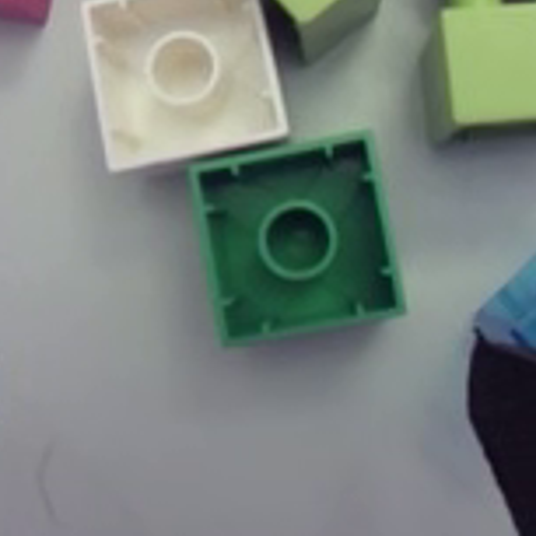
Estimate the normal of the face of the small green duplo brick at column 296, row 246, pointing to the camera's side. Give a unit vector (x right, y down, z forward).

[-0.07, 0.03, -1.00]

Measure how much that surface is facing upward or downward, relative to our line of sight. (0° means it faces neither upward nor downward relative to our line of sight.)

0 degrees

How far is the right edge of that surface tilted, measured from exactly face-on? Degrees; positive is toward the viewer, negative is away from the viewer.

2

